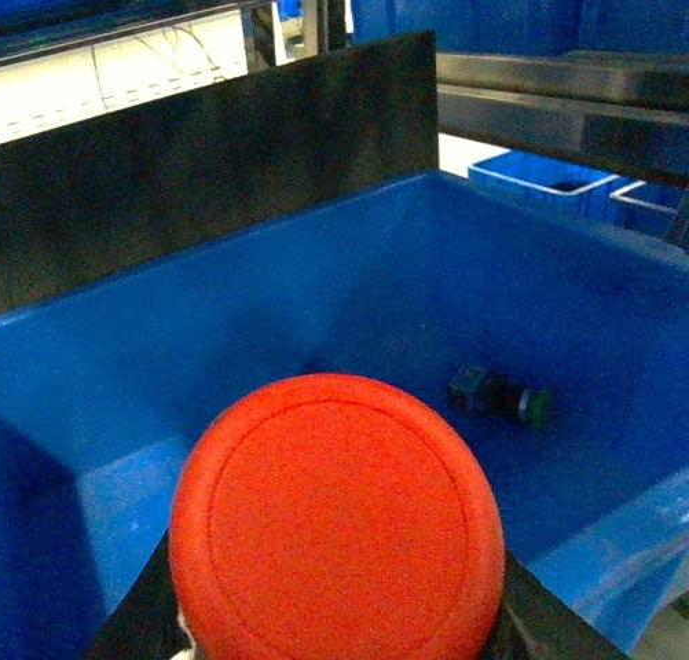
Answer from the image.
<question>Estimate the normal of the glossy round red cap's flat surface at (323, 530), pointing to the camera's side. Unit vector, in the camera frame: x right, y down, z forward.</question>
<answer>[0.16, -0.42, -0.89]</answer>
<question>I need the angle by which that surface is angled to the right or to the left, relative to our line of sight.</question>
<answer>8 degrees right</answer>
